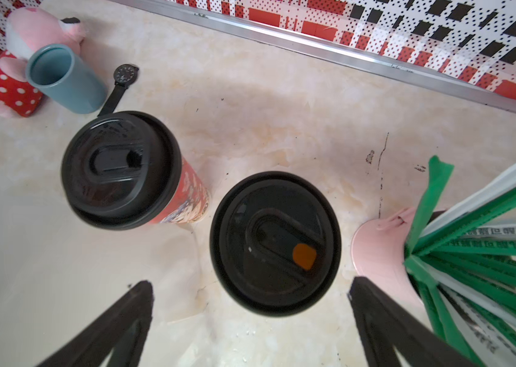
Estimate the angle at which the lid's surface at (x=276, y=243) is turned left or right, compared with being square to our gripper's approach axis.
3° left

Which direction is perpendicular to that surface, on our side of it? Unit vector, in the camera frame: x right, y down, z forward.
(0.00, -0.20, -0.98)

